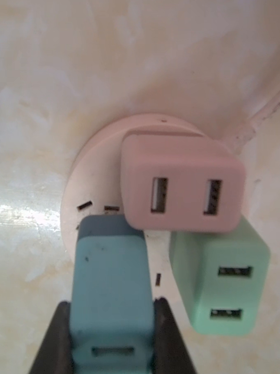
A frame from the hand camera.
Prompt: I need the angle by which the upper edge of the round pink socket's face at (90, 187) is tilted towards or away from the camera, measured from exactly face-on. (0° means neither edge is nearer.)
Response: 22 deg towards the camera

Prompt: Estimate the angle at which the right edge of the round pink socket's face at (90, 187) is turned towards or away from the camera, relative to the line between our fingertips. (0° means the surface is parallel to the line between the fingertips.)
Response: 2 deg towards the camera

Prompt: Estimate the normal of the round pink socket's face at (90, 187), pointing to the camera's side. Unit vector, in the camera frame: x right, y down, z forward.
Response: x=0.07, y=0.37, z=-0.93

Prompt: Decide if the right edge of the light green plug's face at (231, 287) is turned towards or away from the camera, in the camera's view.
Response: away from the camera

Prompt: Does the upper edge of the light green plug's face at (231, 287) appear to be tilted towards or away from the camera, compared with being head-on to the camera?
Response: towards the camera

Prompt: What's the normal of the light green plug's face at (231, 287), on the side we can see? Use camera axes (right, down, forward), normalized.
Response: x=0.07, y=0.37, z=-0.93

